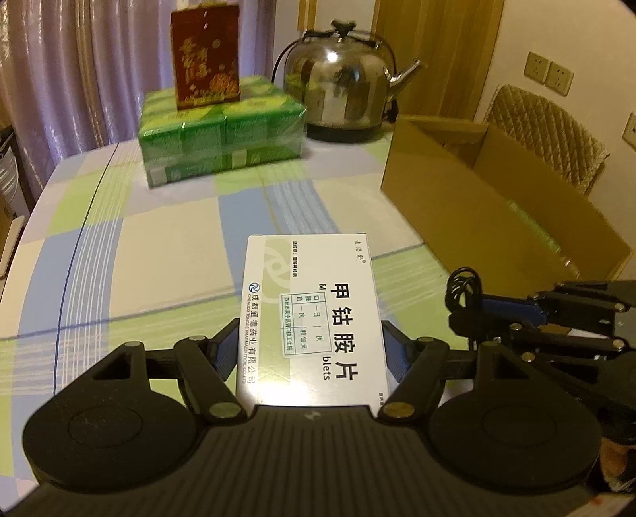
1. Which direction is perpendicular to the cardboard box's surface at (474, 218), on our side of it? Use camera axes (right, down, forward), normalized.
x=-0.94, y=0.22, z=-0.28
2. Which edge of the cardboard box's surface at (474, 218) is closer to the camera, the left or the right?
right
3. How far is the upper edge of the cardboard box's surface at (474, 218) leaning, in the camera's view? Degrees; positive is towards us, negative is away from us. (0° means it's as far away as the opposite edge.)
12
